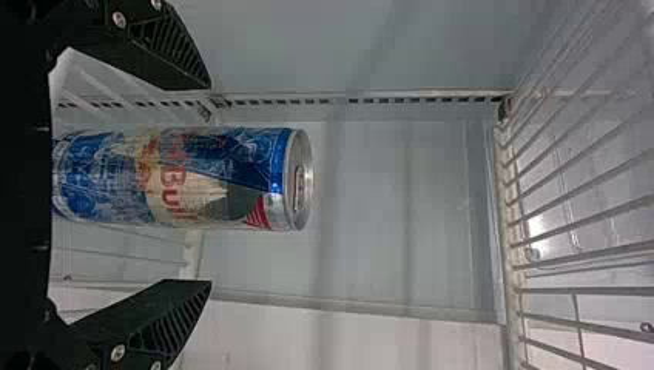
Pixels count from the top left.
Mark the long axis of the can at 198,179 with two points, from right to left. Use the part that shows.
312,179 and 52,178
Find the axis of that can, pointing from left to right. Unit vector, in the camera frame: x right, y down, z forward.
[0.99, 0.01, -0.15]
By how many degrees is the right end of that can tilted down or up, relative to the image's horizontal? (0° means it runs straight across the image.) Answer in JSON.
{"direction": "none", "degrees": 0}
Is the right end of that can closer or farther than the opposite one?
Closer.
